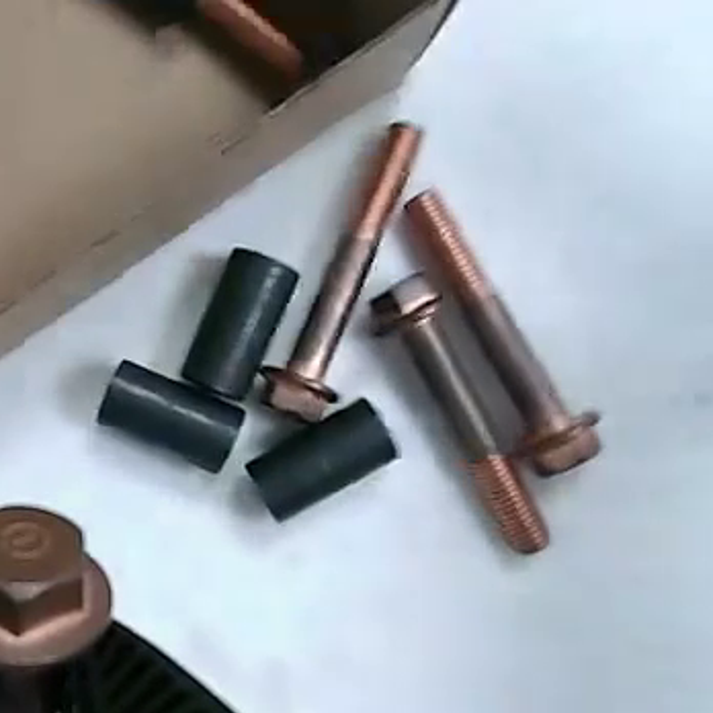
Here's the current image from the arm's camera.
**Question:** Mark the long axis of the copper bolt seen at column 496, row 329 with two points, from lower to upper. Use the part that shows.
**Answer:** column 576, row 465 and column 419, row 195

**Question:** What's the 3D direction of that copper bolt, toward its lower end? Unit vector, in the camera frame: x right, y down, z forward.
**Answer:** (0.49, 0.87, -0.04)

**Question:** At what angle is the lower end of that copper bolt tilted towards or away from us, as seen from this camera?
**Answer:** 0°

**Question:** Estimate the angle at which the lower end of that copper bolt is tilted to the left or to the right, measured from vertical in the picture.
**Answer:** 30° right

